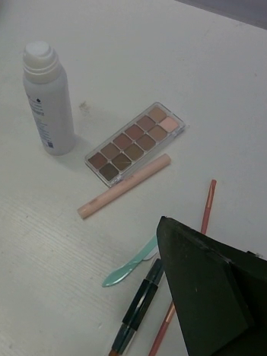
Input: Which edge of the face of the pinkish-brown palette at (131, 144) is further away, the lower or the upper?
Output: Upper.
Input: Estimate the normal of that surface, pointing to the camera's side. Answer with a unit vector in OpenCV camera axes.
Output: [0.11, -0.43, -0.90]
